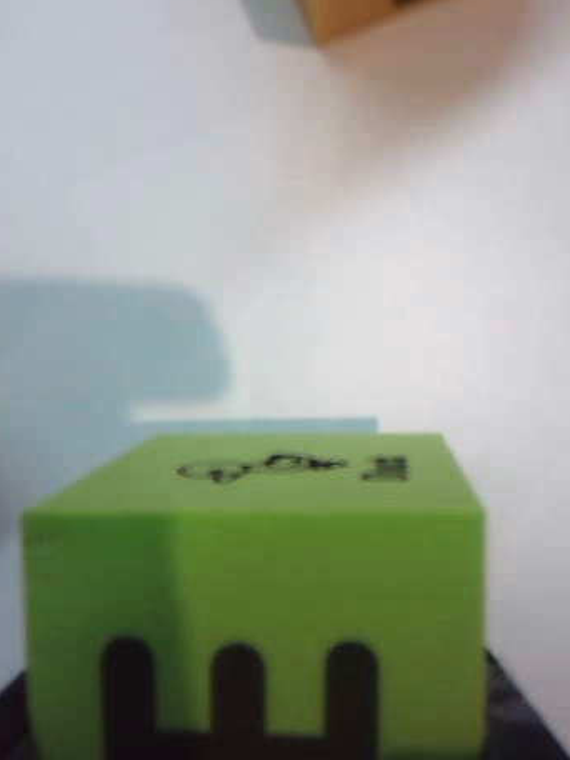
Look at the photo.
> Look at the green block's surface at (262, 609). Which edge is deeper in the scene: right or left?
left
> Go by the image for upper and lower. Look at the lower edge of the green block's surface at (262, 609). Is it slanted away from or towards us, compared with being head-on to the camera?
away
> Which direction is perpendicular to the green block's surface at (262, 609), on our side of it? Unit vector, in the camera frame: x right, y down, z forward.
[-0.11, 0.08, -0.99]
